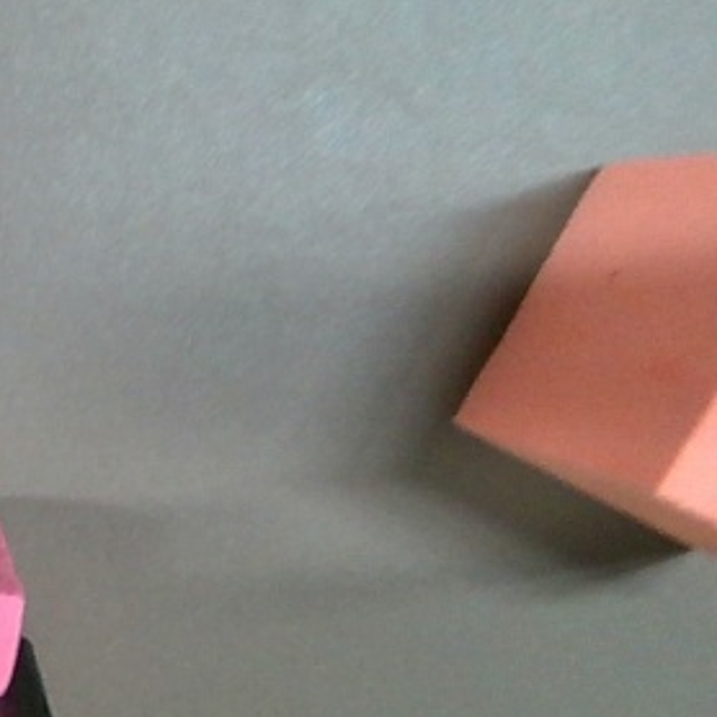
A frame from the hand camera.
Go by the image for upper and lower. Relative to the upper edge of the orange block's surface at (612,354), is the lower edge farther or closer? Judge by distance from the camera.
Closer.
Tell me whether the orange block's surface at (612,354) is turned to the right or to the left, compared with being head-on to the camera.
To the left.
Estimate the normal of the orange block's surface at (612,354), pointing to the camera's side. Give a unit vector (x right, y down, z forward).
(-0.78, -0.46, -0.42)
